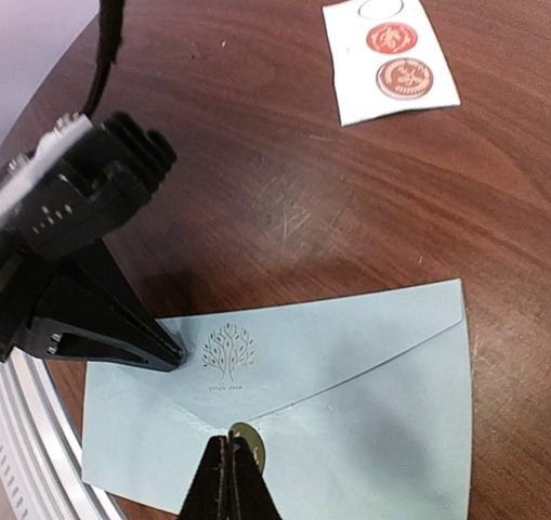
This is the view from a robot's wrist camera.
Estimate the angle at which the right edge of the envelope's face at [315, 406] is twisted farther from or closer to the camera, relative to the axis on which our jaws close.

30 deg closer to the camera

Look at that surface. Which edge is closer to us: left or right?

the right edge

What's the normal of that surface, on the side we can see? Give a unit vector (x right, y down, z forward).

x=-0.39, y=-0.29, z=-0.87

